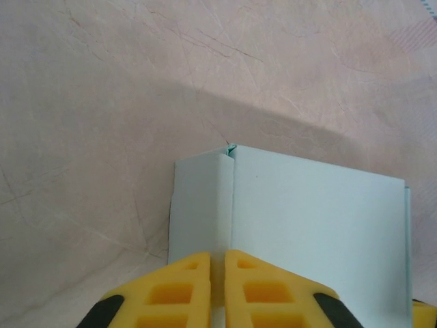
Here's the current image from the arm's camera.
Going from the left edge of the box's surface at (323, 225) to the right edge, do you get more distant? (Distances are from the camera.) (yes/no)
Yes.
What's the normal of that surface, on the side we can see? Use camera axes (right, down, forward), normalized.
x=0.54, y=-0.07, z=-0.84
